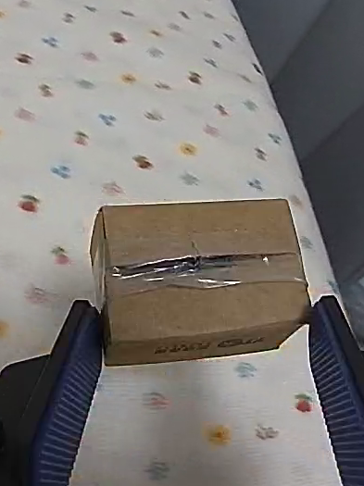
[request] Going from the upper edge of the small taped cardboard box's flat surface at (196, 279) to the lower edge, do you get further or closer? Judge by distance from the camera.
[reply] Closer.
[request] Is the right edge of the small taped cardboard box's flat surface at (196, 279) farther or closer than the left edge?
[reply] Farther.
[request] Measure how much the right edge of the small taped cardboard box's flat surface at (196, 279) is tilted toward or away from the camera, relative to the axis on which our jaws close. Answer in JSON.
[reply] {"direction": "away", "degrees": 10}
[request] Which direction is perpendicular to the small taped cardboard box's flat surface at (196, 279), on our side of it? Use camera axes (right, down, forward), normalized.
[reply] x=0.16, y=-0.37, z=-0.91
